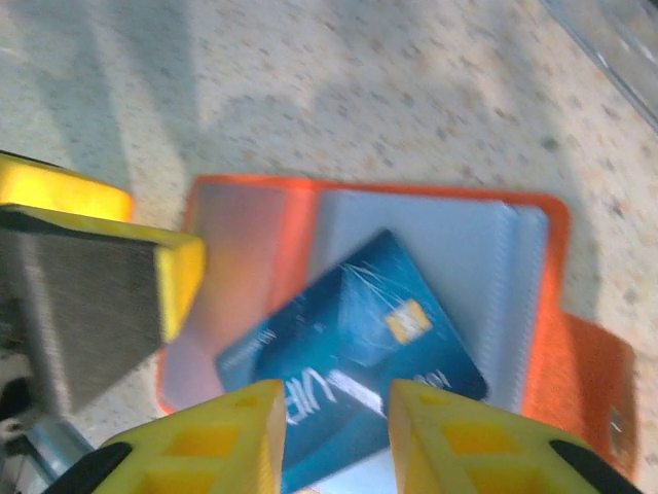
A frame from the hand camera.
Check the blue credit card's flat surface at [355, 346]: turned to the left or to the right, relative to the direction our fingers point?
To the left
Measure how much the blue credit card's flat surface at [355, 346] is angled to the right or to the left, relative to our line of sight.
To the left by 27 degrees
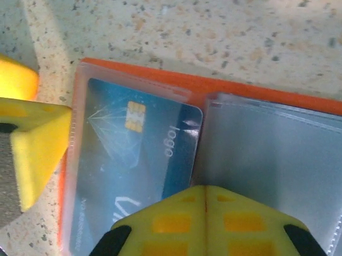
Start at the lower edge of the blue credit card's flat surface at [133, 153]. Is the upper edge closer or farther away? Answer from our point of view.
Closer
